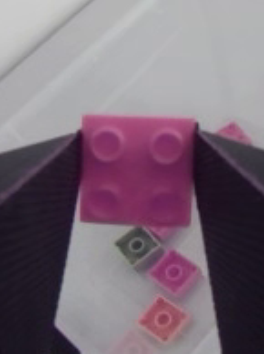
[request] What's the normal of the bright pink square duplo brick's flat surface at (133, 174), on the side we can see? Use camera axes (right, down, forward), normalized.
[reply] x=-0.06, y=0.31, z=-0.95
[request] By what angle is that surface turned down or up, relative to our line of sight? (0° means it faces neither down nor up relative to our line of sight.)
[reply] 18 deg down
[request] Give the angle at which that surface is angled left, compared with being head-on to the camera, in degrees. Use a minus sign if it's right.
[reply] 3
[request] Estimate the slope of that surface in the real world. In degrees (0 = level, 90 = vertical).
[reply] 49 deg
